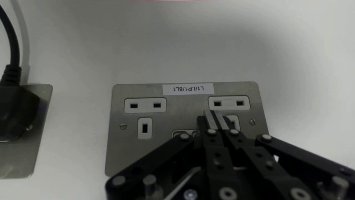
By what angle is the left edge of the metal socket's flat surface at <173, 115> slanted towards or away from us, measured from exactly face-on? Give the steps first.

Normal (right, down, forward): x=0.03, y=-0.37, z=-0.93
Result: 1 degree towards us

